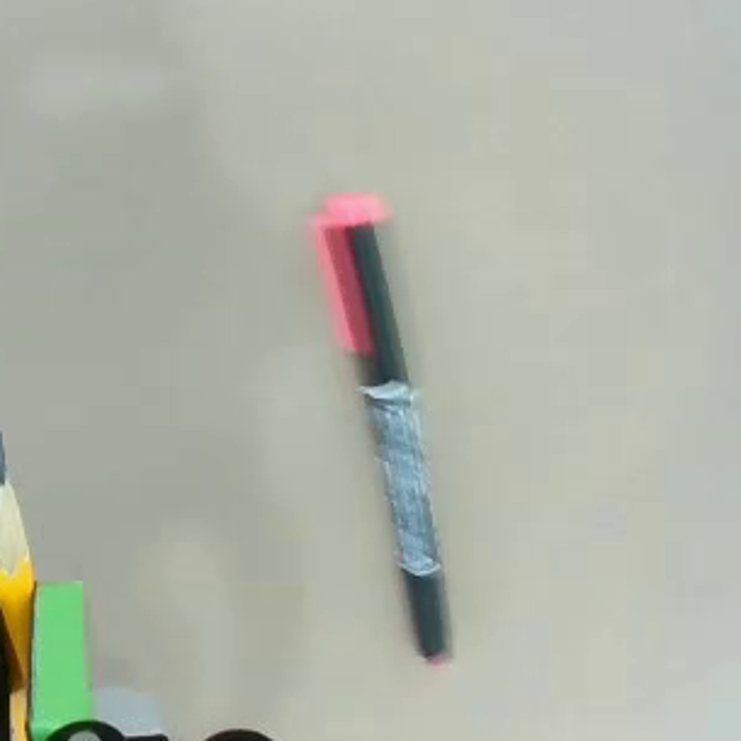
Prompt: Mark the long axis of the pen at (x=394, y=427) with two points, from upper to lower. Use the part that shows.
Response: (x=332, y=197) and (x=439, y=661)

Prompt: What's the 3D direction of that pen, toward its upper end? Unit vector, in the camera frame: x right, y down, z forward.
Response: [-0.24, -0.92, -0.32]

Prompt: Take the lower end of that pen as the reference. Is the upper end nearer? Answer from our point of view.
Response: yes

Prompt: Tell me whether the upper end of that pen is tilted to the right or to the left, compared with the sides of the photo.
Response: left

